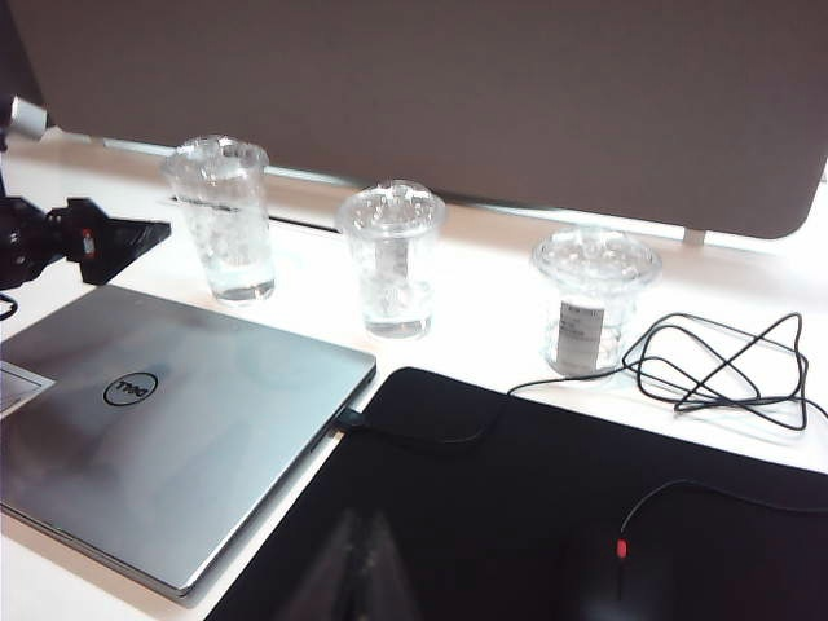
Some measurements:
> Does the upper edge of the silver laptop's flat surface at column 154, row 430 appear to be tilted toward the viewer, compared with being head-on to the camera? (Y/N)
N
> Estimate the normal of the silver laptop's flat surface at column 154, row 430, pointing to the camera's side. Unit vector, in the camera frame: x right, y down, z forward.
[-0.04, -0.83, -0.56]
